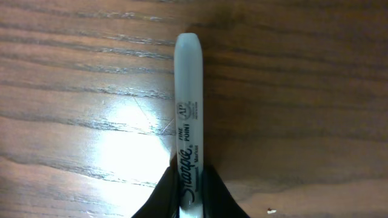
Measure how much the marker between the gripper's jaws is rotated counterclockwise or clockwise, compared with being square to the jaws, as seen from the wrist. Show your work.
Ends: upper 188,33; lower 190,217
Axis, lower to upper (right, down, forward): [-0.01, -0.98, -0.20]
Fingers: [0.00, -0.42, 0.91]
Result: 1 deg CCW

